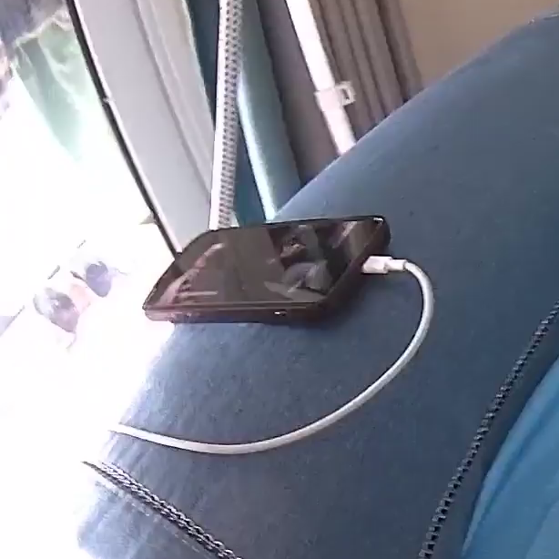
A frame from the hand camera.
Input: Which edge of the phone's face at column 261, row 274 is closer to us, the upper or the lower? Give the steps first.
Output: Normal (right, down, forward): x=-0.42, y=-0.76, z=-0.50
Result: lower
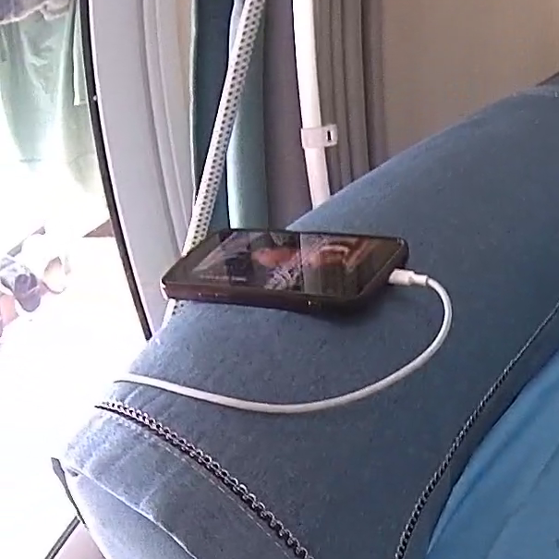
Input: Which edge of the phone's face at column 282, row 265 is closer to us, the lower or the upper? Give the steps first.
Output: Normal (right, down, forward): x=-0.20, y=-0.86, z=-0.48
Result: lower
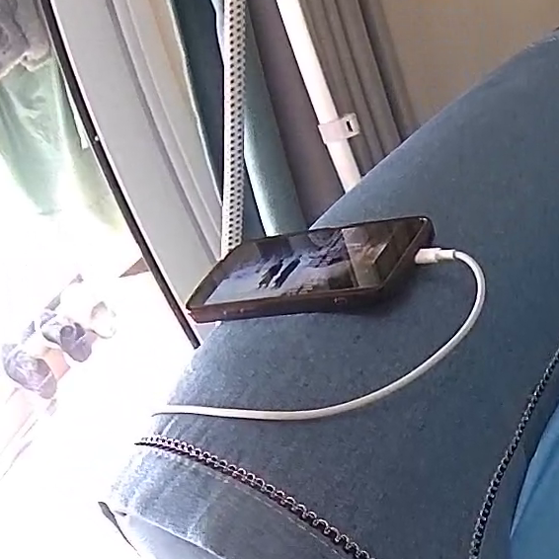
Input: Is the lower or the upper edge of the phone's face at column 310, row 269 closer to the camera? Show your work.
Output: Normal (right, down, forward): x=-0.41, y=-0.80, z=-0.43
Result: lower
